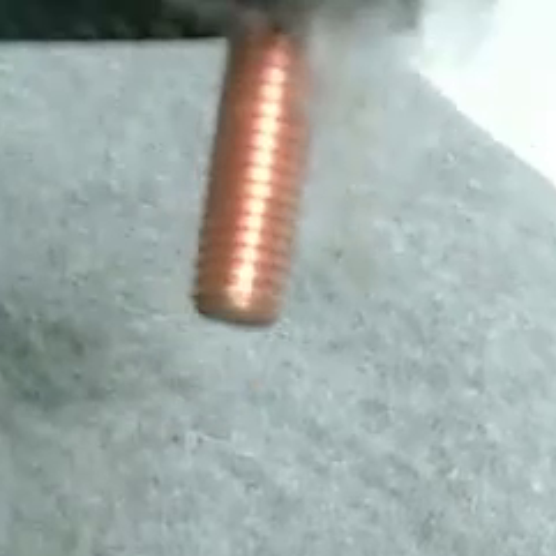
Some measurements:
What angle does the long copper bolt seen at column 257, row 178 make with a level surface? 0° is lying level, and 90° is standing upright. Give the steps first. Ends: upper column 274, row 18; lower column 241, row 324
Axis, lower to upper (right, down, forward): x=0.11, y=-0.97, z=0.23
Up: x=0.33, y=-0.80, z=-0.50
Result: 44°.
